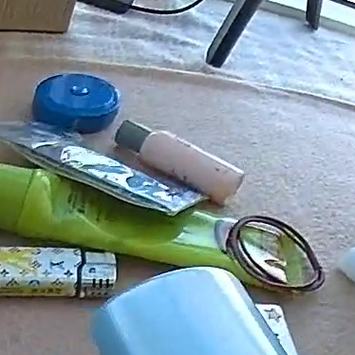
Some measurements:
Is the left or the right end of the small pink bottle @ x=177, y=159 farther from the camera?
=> The left end
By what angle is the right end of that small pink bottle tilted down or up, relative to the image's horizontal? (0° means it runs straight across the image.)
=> Down by 27°
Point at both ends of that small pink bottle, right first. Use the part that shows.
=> x=237, y=190 and x=116, y=129
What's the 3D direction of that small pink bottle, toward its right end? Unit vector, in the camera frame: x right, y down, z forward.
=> x=0.83, y=0.46, z=-0.31
